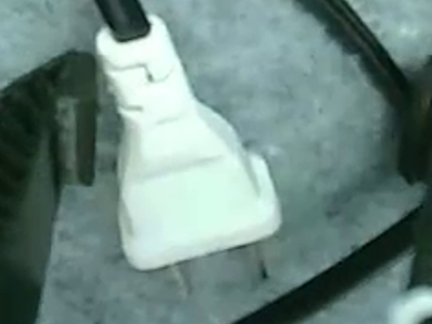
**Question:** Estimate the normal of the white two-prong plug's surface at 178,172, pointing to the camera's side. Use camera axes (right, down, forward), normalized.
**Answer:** x=0.13, y=0.63, z=-0.77

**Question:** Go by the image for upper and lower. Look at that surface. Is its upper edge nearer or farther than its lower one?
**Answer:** nearer

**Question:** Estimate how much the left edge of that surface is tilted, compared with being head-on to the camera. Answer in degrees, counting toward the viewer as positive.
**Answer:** 7

